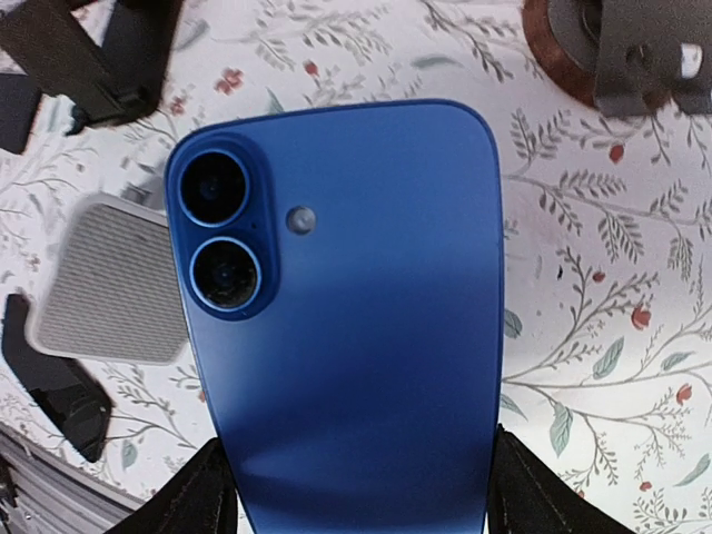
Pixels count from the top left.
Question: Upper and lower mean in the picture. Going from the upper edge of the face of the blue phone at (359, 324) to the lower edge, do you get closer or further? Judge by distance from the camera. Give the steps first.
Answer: Normal (right, down, forward): [0.00, 0.21, -0.98]
Result: further

